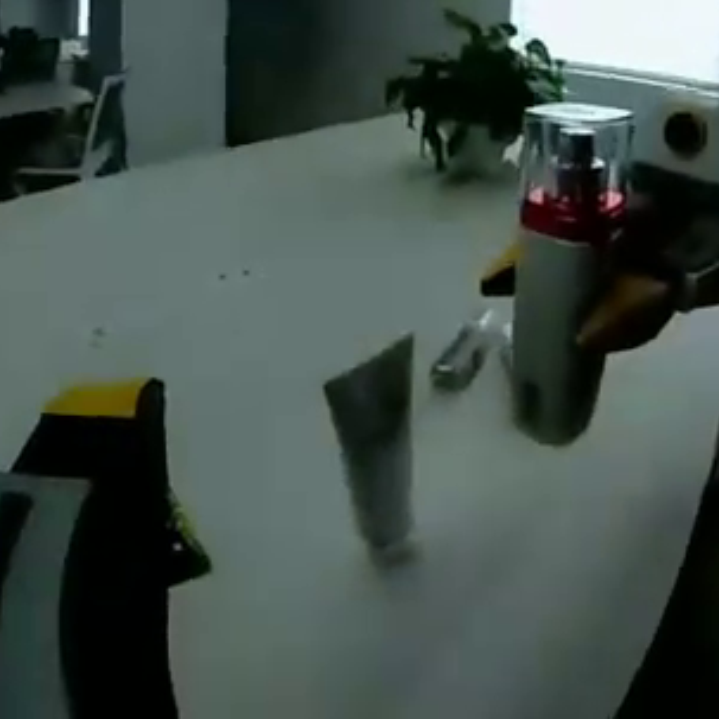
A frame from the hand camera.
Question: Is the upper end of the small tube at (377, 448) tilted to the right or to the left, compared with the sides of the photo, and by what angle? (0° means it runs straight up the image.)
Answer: 3° left

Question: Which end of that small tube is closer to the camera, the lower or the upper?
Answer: upper

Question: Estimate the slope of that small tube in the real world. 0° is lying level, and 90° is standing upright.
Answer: 87°

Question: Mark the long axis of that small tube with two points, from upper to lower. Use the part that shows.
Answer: (373, 335) and (385, 558)

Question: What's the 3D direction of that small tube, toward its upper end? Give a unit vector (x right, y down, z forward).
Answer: (-0.02, -0.81, -0.58)

